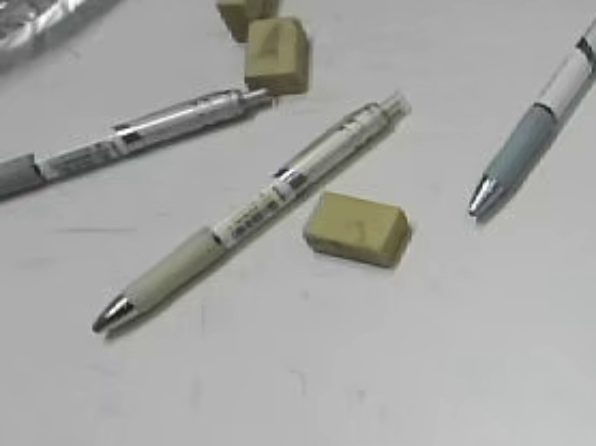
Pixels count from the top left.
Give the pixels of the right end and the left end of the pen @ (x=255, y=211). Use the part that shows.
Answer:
(x=402, y=97) and (x=96, y=332)
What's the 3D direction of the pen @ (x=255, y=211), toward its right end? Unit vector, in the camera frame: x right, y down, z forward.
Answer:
x=0.75, y=-0.63, z=0.20
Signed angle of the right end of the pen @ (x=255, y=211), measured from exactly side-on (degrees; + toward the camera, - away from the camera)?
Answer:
-10
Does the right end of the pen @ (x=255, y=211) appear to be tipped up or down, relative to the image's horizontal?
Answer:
Up.
